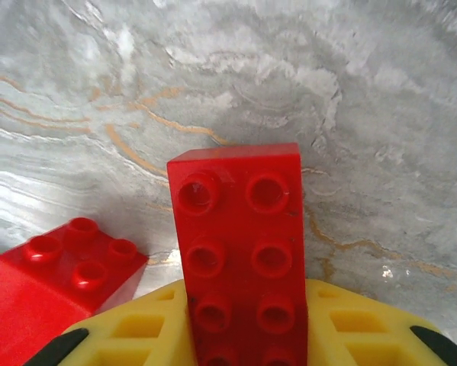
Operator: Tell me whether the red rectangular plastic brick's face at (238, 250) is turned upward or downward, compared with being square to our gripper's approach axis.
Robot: upward
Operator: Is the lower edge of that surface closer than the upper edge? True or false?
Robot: false
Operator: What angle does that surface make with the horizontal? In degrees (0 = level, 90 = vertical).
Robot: 5 degrees
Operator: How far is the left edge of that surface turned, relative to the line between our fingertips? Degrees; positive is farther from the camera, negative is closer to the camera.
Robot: 6
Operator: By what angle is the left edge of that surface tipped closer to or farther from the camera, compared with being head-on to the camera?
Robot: farther from the camera by 8 degrees
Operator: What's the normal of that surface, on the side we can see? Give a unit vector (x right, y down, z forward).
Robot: x=-0.17, y=0.21, z=-0.96
